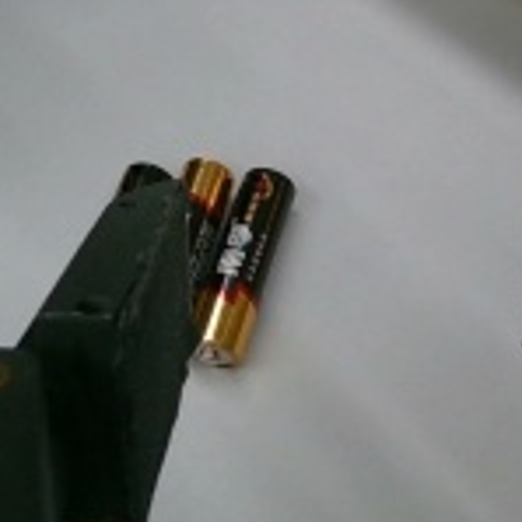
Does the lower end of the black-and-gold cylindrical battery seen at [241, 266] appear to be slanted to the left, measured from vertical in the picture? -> yes
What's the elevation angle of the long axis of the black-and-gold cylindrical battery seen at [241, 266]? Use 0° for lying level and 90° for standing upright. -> 2 degrees
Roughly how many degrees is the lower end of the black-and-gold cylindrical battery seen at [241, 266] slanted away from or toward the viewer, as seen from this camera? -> 26 degrees toward the viewer
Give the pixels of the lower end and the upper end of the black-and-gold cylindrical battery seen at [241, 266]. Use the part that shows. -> [211, 365] and [270, 169]
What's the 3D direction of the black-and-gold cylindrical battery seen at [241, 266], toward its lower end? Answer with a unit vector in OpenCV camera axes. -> (-0.25, 0.86, -0.45)
